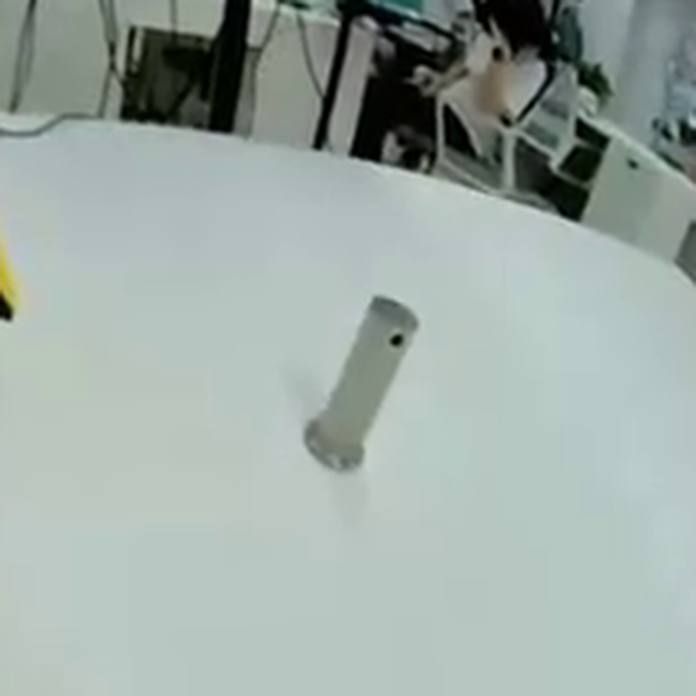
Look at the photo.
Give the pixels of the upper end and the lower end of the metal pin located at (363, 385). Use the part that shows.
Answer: (398, 303) and (323, 464)
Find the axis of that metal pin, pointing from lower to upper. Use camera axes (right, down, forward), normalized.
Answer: [0.37, -0.80, -0.48]
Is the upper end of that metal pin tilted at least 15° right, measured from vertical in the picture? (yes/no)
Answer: Yes.
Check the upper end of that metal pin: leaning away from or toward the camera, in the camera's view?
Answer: Toward.
